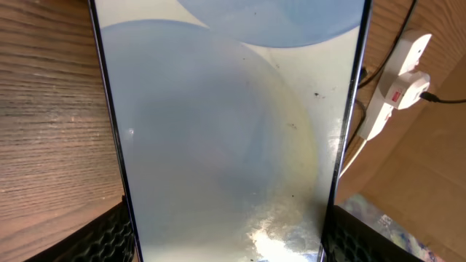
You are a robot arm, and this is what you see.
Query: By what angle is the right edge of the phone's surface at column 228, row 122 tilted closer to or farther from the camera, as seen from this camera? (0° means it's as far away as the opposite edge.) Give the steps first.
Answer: Normal (right, down, forward): x=0.01, y=0.34, z=-0.94
Result: 0 degrees.
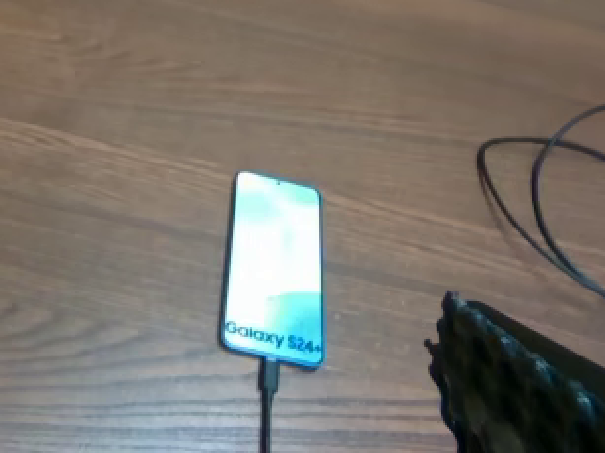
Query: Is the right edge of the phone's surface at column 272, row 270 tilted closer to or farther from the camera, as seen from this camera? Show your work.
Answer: Normal (right, down, forward): x=0.34, y=-0.54, z=-0.77
Result: Farther from the camera.
